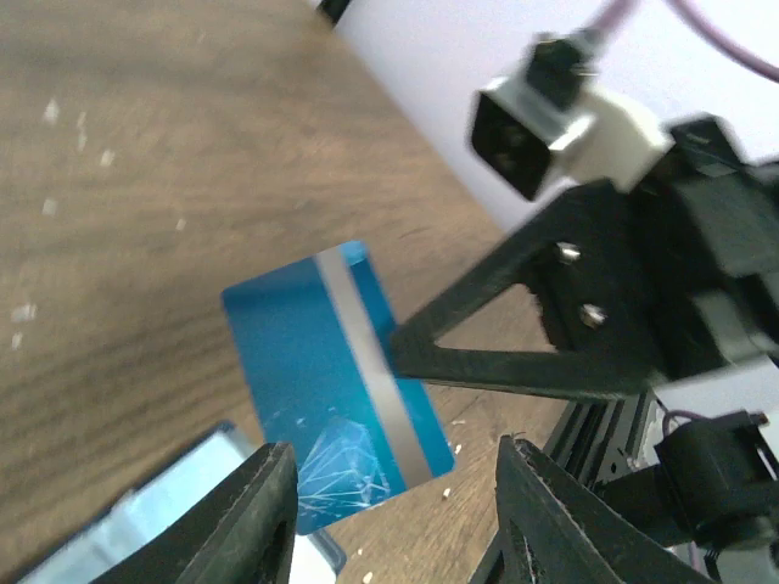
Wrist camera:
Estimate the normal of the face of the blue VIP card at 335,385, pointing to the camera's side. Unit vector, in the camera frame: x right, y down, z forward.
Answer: [-0.03, -0.30, -0.95]
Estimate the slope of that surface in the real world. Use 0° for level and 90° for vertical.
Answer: 45 deg
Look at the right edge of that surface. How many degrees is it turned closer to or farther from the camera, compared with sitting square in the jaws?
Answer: closer by 1 deg
